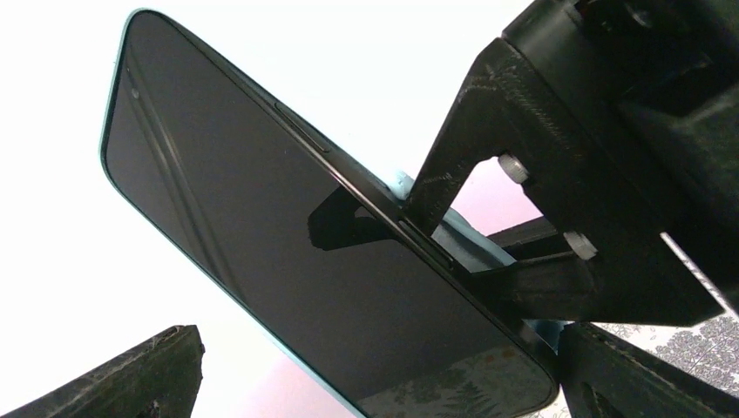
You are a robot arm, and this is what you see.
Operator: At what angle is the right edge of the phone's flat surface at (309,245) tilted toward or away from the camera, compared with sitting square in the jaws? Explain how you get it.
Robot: Normal (right, down, forward): [-0.39, 0.40, -0.83]
Line between the fingertips: [1.00, -0.01, -0.03]
Result: 22 degrees toward the camera
